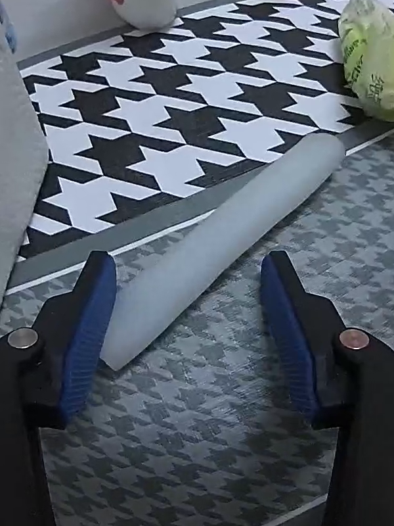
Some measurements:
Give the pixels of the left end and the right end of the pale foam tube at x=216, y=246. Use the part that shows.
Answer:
x=94, y=350 and x=333, y=134
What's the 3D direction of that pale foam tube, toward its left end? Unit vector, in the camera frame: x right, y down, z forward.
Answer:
x=-0.73, y=0.65, z=-0.23
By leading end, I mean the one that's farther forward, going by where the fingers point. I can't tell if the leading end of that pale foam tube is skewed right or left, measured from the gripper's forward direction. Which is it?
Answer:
Right.
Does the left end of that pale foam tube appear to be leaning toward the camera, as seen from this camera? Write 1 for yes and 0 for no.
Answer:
1
